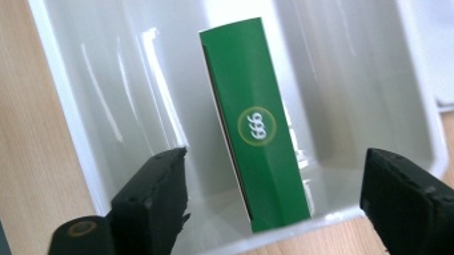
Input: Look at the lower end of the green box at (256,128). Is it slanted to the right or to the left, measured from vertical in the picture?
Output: Right.
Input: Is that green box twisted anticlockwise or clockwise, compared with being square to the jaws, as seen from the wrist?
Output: Anticlockwise.
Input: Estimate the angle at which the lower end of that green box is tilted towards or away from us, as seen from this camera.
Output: 0°.
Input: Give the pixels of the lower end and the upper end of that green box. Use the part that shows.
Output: (283,226) and (227,24)
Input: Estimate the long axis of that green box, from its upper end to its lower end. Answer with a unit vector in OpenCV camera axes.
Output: (0.27, 0.96, -0.03)
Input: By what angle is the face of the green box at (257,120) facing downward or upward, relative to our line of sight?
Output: Up by 2°.
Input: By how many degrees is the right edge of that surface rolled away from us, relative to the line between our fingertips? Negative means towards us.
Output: 1
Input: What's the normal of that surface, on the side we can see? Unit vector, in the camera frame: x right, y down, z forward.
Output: (-0.06, -0.02, -1.00)
